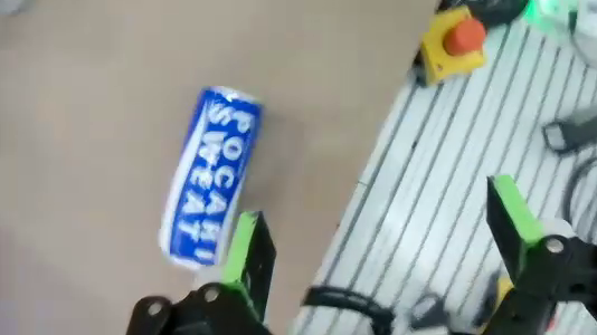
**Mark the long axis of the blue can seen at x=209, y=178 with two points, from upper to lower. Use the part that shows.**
x=236, y=91 and x=186, y=267

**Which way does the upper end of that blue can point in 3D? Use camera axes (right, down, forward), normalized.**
x=0.28, y=-0.96, z=0.02

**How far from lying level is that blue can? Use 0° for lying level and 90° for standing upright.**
1°.

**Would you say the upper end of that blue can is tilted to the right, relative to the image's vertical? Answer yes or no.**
Yes.

